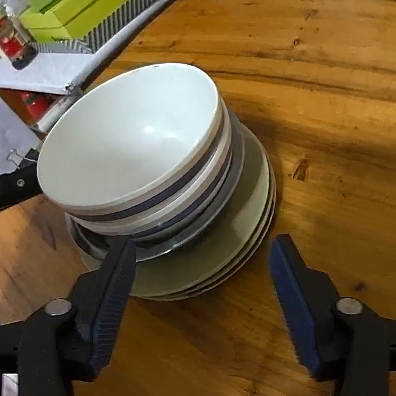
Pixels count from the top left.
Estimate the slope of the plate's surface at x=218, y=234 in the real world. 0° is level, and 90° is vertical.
4°

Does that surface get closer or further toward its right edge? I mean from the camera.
closer

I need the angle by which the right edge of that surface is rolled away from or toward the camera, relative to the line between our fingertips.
toward the camera by 18°

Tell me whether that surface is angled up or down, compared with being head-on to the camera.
up

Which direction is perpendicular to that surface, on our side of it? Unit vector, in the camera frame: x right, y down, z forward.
x=-0.32, y=-0.49, z=-0.81

